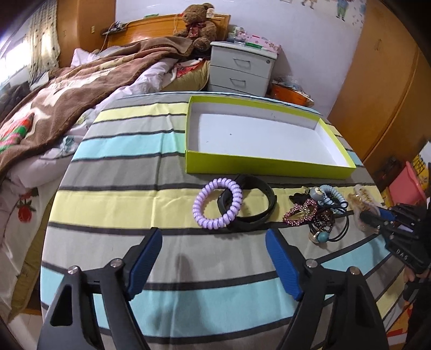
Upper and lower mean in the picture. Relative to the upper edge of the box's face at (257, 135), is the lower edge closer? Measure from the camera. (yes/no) yes
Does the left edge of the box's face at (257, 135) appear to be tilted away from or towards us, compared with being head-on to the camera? towards us
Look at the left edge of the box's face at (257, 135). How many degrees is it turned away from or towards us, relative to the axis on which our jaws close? 6 deg towards us
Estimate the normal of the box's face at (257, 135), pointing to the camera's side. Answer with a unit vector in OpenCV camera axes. (0.14, -0.62, -0.77)
